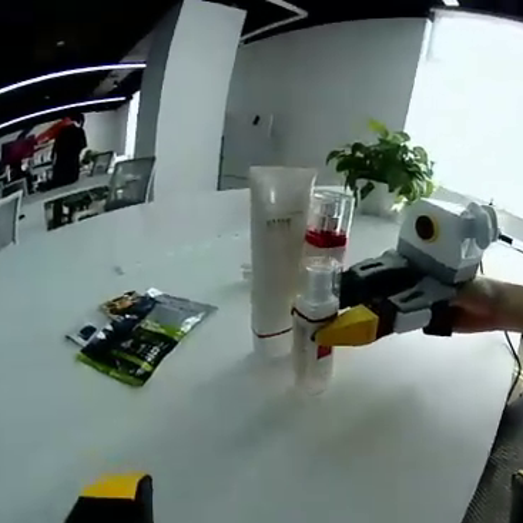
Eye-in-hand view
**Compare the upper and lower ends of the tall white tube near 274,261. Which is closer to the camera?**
Upper

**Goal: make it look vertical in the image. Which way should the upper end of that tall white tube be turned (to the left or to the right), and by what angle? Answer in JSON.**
{"turn": "left", "degrees": 4}

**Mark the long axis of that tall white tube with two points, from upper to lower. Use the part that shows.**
283,167 and 271,356

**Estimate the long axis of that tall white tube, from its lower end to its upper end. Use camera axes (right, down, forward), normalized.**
[0.03, -0.94, -0.34]

